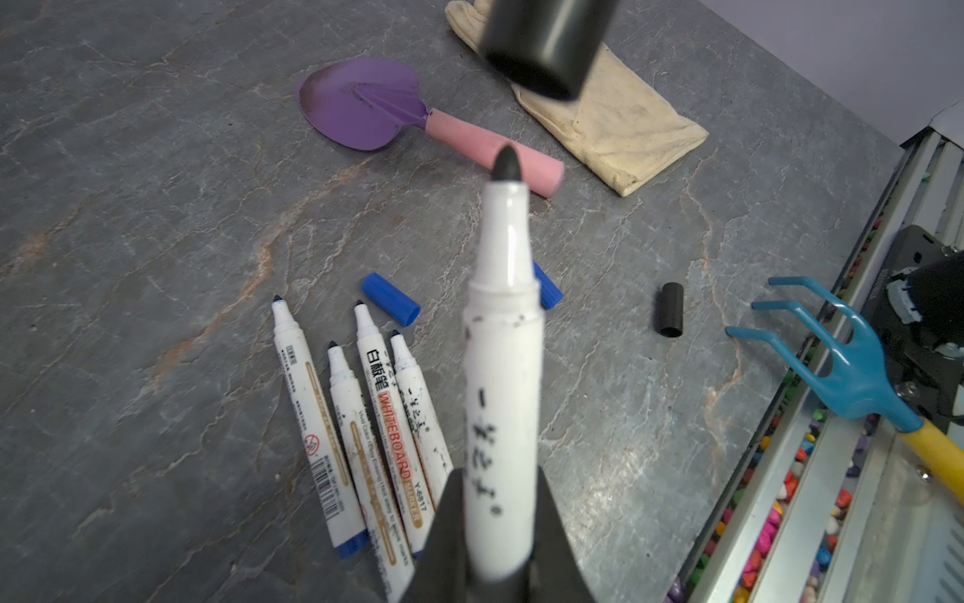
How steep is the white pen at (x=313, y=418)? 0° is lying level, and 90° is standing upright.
0°.
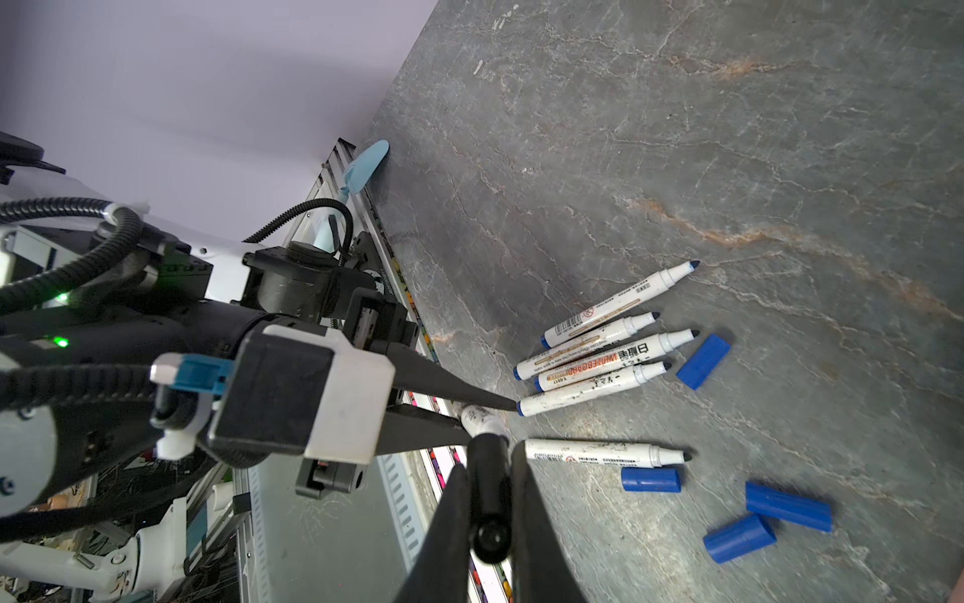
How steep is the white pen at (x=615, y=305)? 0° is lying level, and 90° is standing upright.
0°.
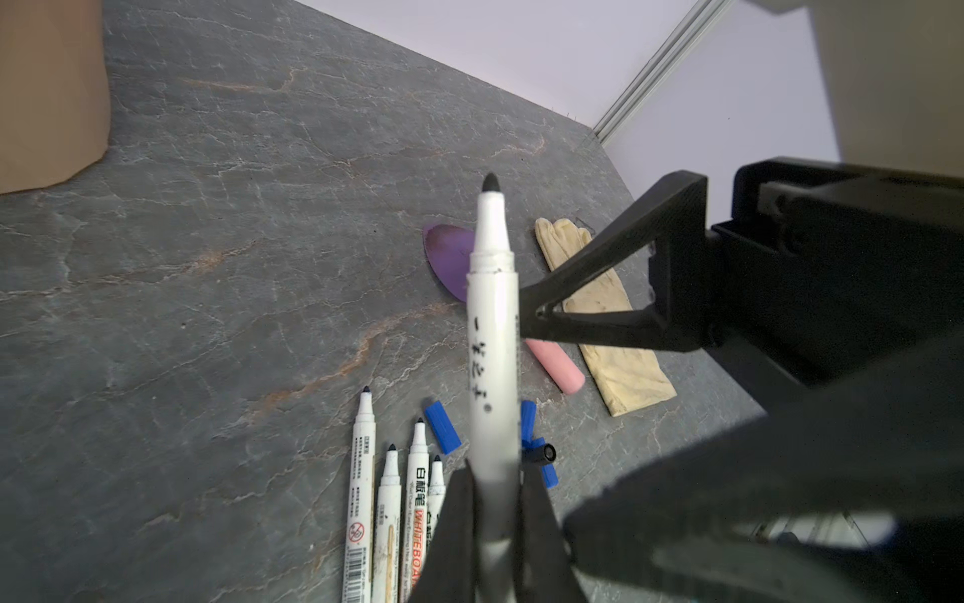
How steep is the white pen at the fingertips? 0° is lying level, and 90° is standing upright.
28°.
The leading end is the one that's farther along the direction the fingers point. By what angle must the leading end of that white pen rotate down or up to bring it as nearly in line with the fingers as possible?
Turn it down by 62°.
